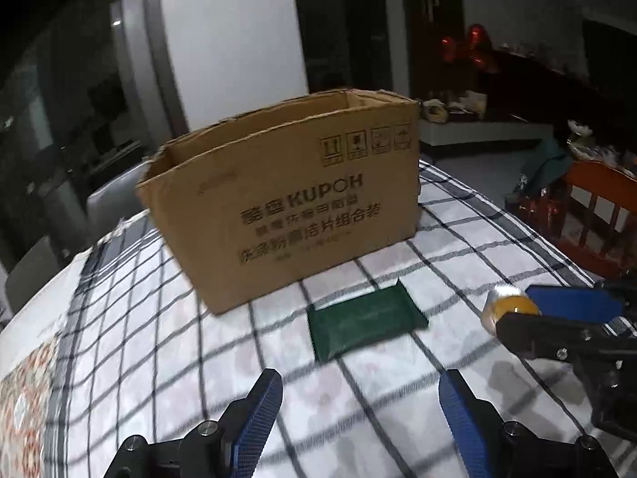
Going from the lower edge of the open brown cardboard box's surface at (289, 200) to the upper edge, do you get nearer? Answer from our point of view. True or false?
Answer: true
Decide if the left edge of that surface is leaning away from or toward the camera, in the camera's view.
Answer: toward
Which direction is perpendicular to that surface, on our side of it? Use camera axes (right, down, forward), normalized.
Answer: (0.34, 0.53, -0.77)
